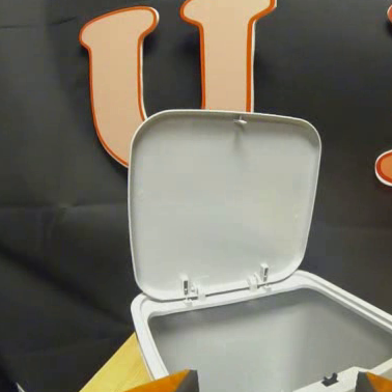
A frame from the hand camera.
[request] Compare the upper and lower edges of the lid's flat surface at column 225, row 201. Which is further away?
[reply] Lower
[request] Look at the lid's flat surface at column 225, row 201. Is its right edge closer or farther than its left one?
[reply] Farther
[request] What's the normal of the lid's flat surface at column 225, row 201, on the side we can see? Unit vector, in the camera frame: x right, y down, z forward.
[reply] x=0.34, y=0.24, z=-0.91
